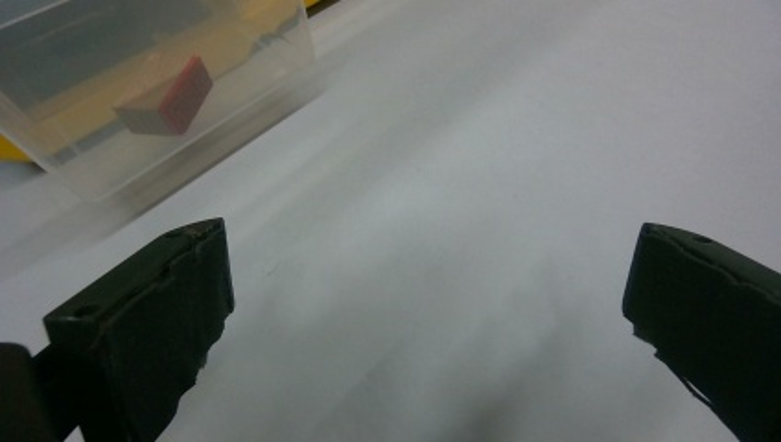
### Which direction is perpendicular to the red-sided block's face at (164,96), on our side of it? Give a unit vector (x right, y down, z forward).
x=0.74, y=0.58, z=-0.34

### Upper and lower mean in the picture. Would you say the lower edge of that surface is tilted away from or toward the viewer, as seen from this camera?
away from the viewer

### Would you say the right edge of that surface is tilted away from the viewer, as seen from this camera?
yes

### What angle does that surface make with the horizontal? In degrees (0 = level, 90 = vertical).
86 degrees

